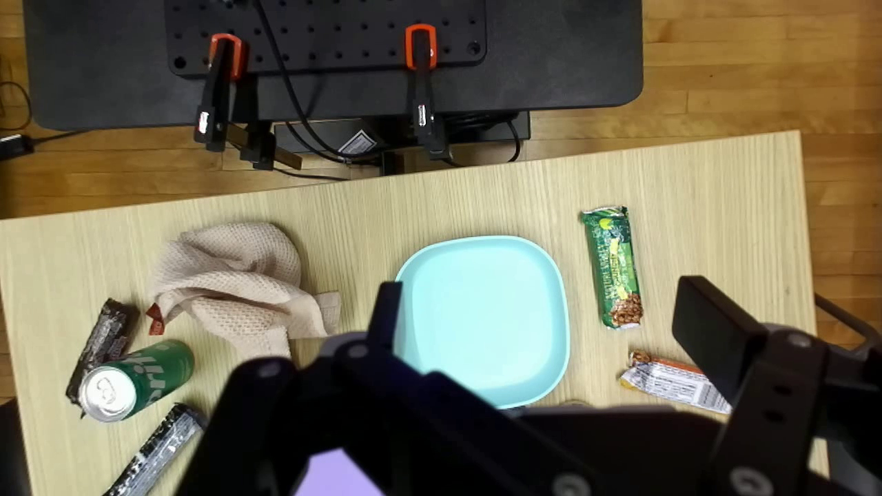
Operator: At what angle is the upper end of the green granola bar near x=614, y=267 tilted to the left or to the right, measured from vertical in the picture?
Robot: to the left by 9°
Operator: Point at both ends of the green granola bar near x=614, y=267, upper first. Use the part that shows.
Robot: x=604, y=207 and x=623, y=329
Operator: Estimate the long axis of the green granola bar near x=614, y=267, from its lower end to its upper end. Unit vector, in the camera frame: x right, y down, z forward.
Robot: x=-0.17, y=-0.98, z=-0.06
